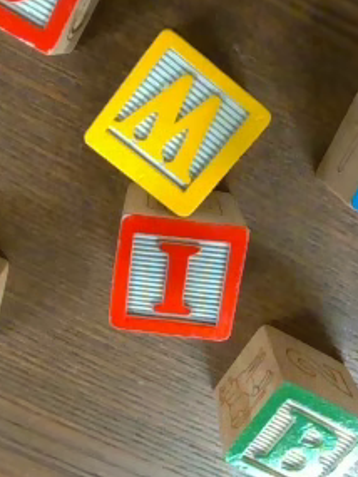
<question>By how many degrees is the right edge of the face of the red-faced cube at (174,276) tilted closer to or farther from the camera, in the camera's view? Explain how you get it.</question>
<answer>Normal (right, down, forward): (0.06, 0.35, -0.94)
Result: 3 degrees farther from the camera</answer>
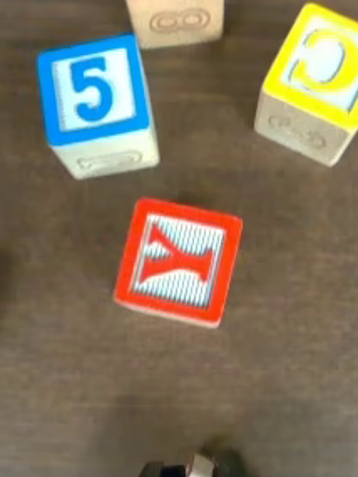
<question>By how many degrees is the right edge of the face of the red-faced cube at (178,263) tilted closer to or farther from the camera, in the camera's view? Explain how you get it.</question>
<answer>Normal (right, down, forward): (-0.07, -0.20, -0.98)
Result: 4 degrees closer to the camera</answer>
